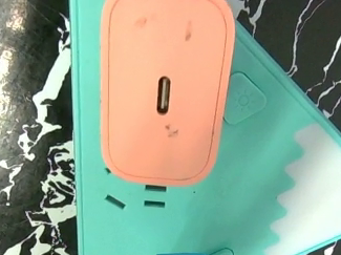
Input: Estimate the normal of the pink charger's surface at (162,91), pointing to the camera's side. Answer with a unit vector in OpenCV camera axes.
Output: [-0.01, 0.24, -0.97]
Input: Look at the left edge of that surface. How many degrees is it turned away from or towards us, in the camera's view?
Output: 2 degrees away.
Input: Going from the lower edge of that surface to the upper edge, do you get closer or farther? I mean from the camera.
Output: Closer.
